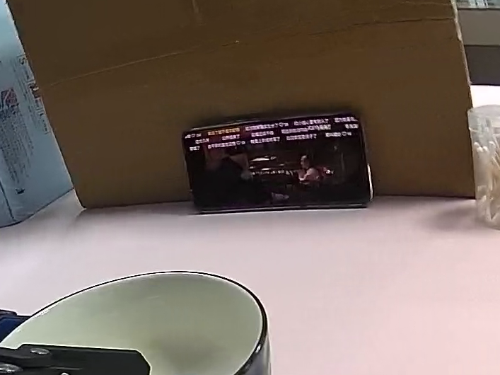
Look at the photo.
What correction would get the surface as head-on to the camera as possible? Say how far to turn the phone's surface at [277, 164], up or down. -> turn it up by 3°
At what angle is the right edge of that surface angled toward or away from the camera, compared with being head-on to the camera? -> toward by 14°
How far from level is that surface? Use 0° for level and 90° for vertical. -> 77°
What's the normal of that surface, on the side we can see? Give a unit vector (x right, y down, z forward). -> (-0.29, 0.10, -0.95)
